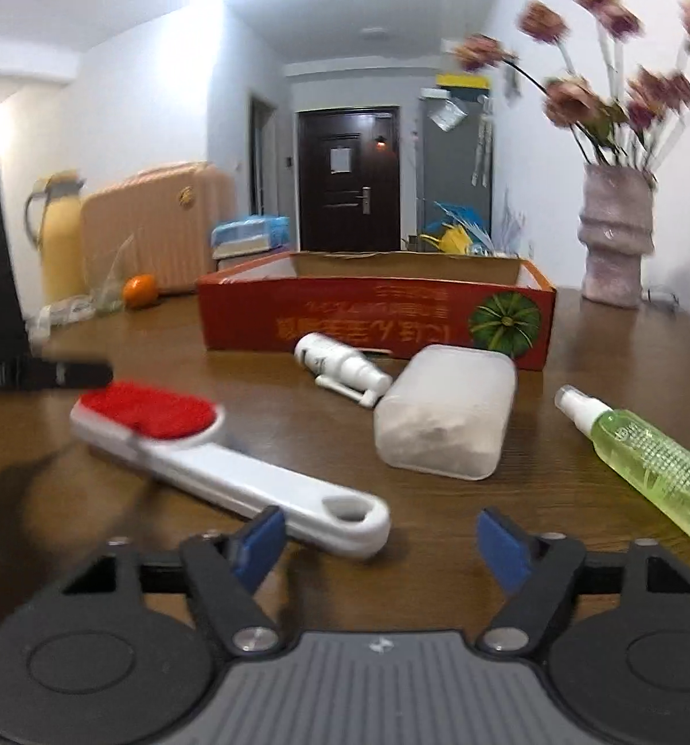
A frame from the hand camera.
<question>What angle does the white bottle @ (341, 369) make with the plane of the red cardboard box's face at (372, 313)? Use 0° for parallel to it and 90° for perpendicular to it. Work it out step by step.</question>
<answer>Ends: right (383, 397); left (299, 340)
Axis, left to right (right, down, forward): (0.61, 0.42, -0.67)
Other normal: (-0.28, 0.42, -0.86)
Result: 36 degrees.</answer>
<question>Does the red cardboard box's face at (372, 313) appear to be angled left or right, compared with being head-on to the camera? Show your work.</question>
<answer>Normal (right, down, forward): (-0.28, 0.42, -0.86)
Result: Left.</answer>
